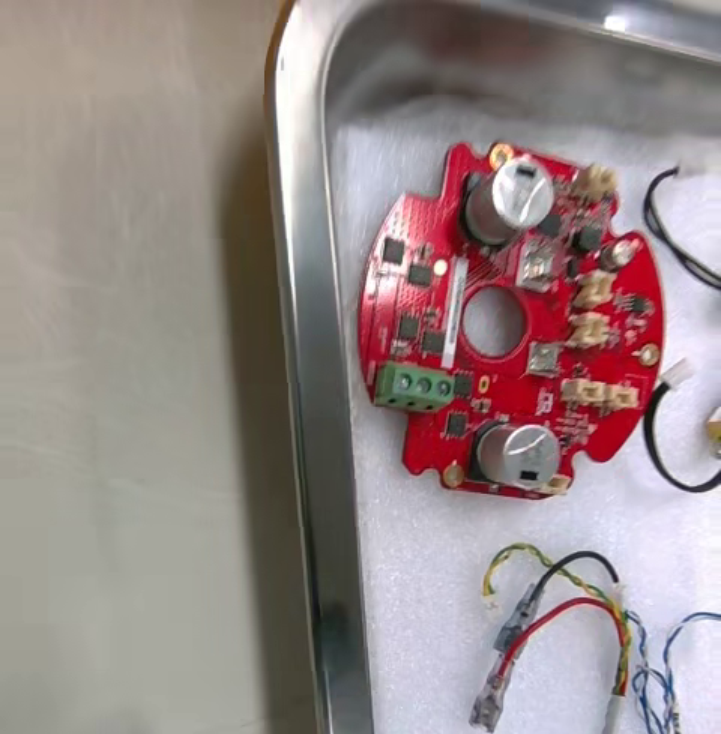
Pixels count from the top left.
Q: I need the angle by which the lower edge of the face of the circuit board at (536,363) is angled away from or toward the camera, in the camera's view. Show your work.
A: Normal (right, down, forward): (0.33, -0.02, -0.94)
Result: 1° toward
